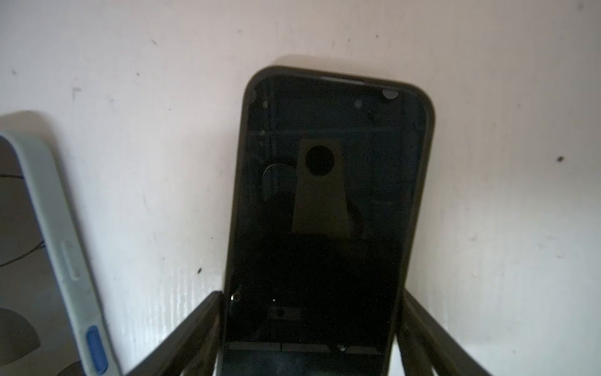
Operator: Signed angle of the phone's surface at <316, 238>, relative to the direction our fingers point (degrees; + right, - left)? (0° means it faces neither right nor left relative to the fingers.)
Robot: -2
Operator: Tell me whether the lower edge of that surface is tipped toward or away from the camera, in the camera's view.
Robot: away
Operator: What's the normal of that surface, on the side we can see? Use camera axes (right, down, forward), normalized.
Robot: x=-0.05, y=0.08, z=-1.00
